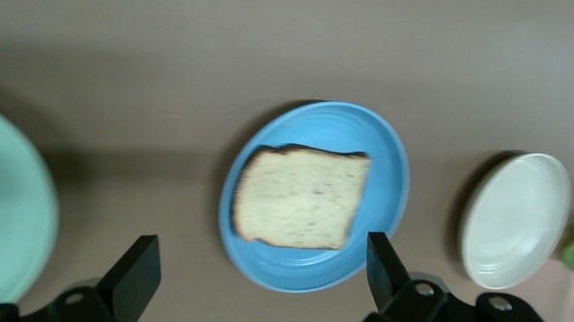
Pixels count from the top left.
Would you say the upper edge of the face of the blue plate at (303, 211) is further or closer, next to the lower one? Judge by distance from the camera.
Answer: Closer
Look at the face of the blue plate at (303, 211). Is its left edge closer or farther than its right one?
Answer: Closer
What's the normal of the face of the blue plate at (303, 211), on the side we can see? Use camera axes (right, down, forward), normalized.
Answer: (0.40, 0.34, -0.85)
